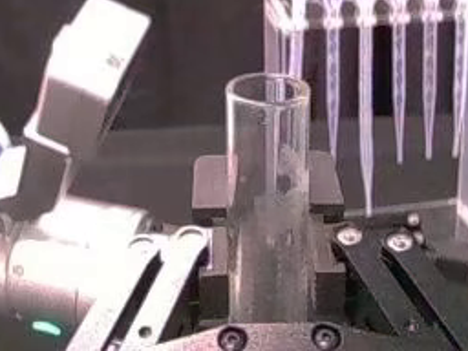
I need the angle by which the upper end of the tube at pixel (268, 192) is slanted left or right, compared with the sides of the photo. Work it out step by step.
Ends: upper (274, 74); lower (262, 323)
Result: right by 3 degrees
